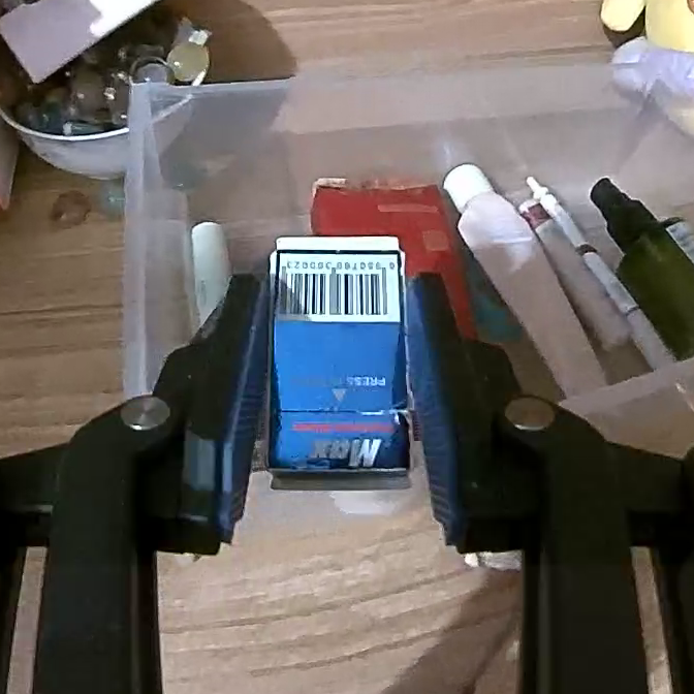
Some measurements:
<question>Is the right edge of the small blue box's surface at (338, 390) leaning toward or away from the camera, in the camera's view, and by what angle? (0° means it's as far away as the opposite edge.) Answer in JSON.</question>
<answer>{"direction": "none", "degrees": 0}</answer>
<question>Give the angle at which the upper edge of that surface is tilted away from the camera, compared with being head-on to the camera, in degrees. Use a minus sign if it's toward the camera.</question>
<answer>-4</answer>
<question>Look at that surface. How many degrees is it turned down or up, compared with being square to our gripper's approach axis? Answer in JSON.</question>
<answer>{"direction": "up", "degrees": 34}</answer>
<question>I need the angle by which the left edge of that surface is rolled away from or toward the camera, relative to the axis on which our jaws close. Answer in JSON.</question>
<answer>{"direction": "away", "degrees": 1}</answer>
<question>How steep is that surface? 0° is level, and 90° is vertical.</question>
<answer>32 degrees.</answer>
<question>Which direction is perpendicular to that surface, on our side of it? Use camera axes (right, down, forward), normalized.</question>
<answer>x=0.01, y=0.01, z=-1.00</answer>
